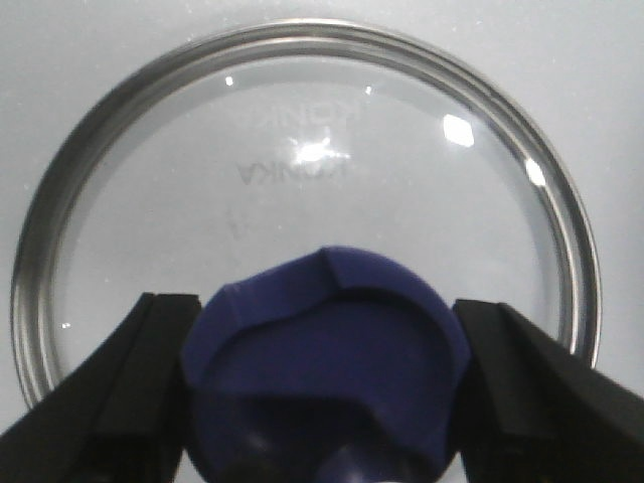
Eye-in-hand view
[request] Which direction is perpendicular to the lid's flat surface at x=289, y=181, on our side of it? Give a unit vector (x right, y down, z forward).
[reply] [0.06, 0.14, -0.99]
